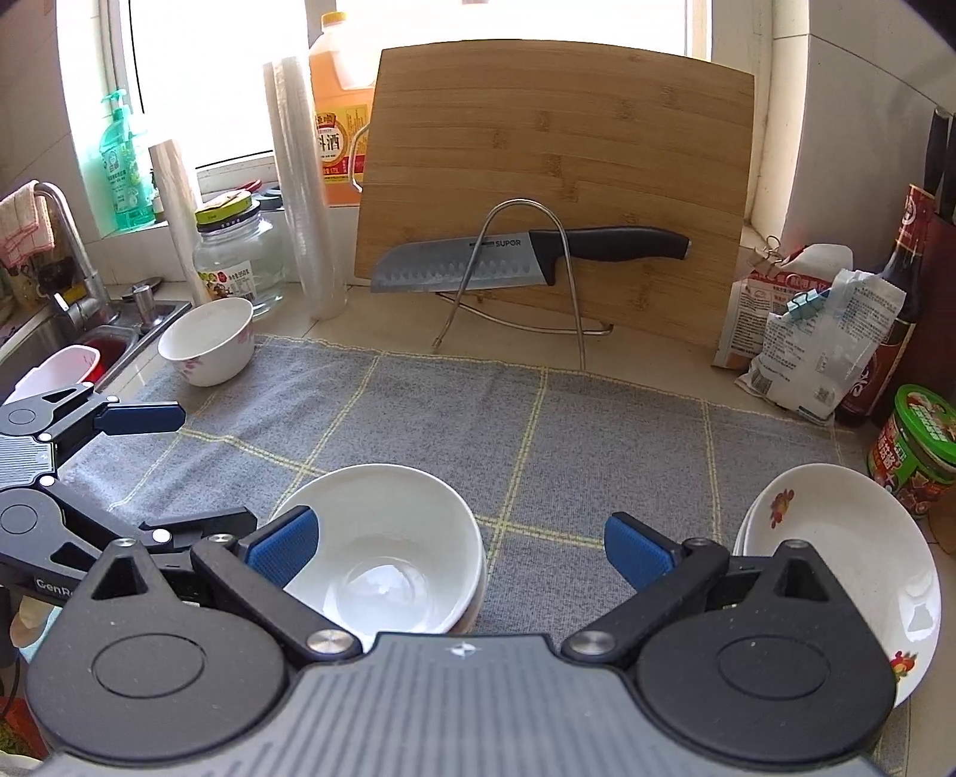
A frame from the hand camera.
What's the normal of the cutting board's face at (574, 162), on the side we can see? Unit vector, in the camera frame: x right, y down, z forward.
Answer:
[-0.35, 0.28, -0.90]
